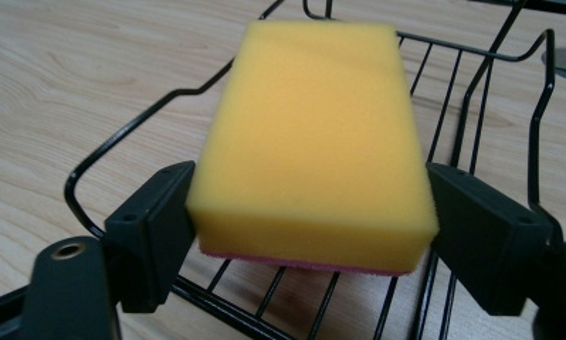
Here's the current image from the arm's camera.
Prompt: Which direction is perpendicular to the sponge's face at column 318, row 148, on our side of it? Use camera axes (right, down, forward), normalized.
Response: (0.00, -0.56, -0.83)

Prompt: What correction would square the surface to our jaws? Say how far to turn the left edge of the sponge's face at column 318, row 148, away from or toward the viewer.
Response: turn it toward the viewer by 1 deg

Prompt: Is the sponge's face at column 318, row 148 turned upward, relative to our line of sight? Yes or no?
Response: yes

